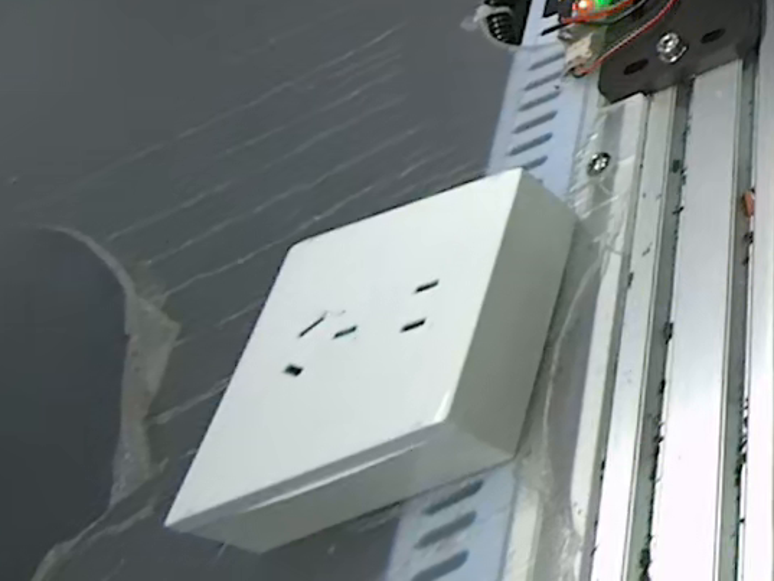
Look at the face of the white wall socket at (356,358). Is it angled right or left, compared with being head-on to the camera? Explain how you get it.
Normal (right, down, forward): [-0.60, -0.45, -0.66]
Result: left
